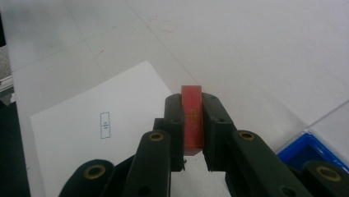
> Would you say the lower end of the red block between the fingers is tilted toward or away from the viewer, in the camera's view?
Toward the viewer.
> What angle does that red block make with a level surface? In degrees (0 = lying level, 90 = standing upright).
4°.
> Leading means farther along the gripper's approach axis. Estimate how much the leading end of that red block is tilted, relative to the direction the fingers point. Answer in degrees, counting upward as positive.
45
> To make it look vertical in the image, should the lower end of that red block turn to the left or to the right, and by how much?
Turn it 1° to the left.
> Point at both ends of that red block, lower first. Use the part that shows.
194,155 and 192,85
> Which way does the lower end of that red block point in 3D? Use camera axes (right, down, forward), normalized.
x=-0.03, y=0.89, z=-0.45
